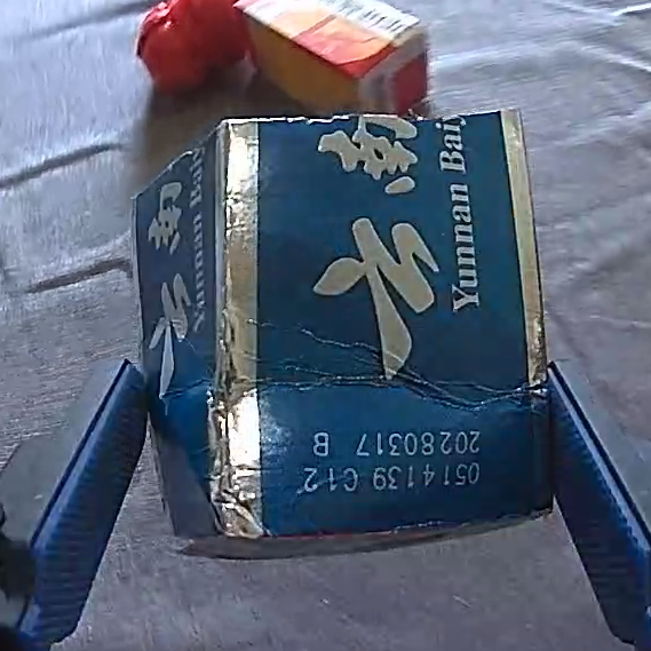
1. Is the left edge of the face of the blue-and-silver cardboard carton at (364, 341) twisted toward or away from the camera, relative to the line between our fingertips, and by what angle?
13° toward
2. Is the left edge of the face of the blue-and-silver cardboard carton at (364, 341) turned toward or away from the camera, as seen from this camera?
toward
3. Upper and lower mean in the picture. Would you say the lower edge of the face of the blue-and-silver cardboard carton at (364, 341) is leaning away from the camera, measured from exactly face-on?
no
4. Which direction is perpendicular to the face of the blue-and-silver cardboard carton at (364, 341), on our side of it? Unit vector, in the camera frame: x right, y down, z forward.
(0.23, -0.21, -0.95)
